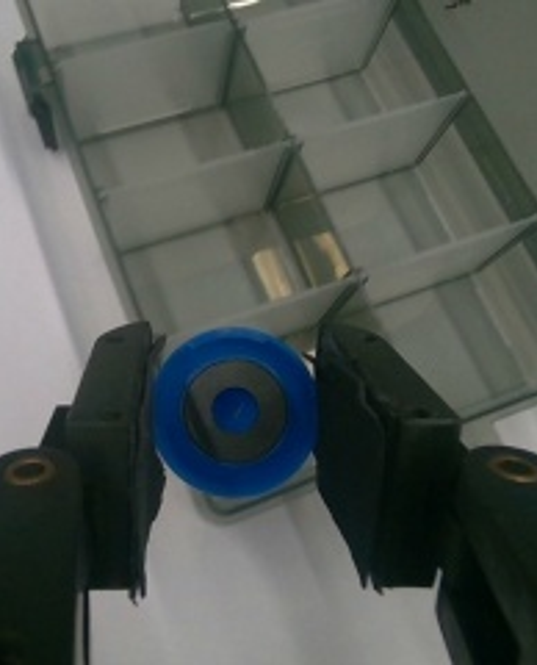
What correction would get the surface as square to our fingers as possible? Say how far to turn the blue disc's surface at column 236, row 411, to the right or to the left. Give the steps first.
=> Normal (right, down, forward): x=0.17, y=0.06, z=-0.98
Fingers: x=-0.14, y=-0.31, z=0.94
Result: turn it left by 1 degree
